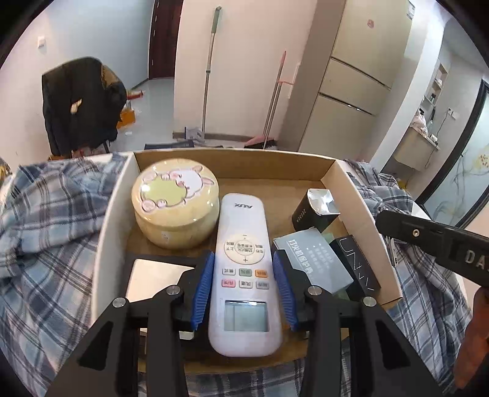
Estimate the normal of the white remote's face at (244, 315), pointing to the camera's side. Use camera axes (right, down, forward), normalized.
[0.16, -0.69, -0.70]

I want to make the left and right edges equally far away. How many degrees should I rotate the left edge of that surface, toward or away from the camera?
turn it 9° away from the camera

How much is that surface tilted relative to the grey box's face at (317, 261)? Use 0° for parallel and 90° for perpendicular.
4°

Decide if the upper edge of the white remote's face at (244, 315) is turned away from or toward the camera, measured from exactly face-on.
away

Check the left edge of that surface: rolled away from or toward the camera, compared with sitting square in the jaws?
toward

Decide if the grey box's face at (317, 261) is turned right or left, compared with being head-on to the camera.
right

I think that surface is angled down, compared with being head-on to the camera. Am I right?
nope

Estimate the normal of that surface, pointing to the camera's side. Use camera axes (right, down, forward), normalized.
[0.12, -0.73, -0.68]

